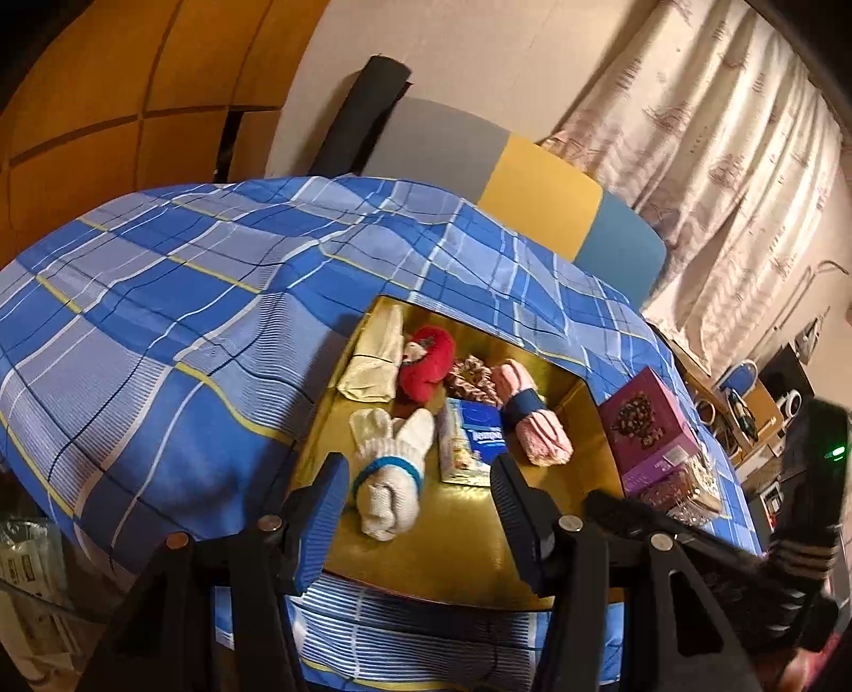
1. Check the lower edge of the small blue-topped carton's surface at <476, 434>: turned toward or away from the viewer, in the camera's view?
Toward the viewer
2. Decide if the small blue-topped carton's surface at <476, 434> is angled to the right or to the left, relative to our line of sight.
To the right
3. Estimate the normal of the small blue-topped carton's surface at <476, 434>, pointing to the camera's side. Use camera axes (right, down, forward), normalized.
(0.28, -0.75, -0.60)
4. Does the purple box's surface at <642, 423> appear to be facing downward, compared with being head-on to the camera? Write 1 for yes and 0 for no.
0
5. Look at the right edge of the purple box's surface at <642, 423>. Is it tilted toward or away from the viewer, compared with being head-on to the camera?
Toward the viewer
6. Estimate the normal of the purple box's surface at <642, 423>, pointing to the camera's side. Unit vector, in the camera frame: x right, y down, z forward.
(-0.84, -0.48, -0.23)
